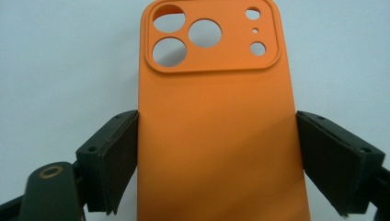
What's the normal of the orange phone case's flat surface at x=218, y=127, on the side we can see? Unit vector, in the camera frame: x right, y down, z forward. [0.00, -0.19, -0.98]
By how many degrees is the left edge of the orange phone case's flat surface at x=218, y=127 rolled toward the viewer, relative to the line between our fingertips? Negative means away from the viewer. 0
